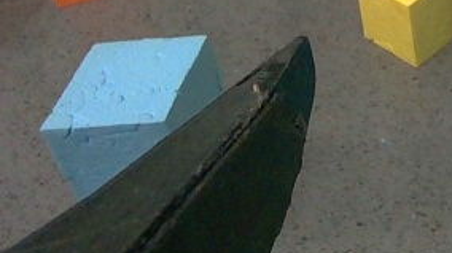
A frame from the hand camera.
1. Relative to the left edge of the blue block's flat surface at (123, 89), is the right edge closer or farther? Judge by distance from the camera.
closer
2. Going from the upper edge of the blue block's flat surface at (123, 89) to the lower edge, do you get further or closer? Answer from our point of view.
closer
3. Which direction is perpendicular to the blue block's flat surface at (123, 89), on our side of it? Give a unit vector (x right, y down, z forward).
[-0.35, -0.62, -0.70]
